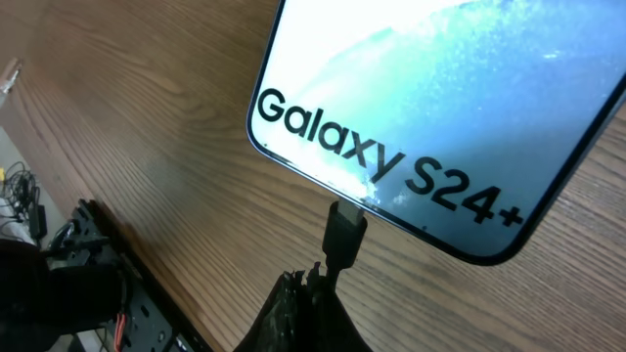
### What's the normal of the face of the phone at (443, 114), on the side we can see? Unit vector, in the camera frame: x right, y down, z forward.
[-0.40, 0.12, -0.91]

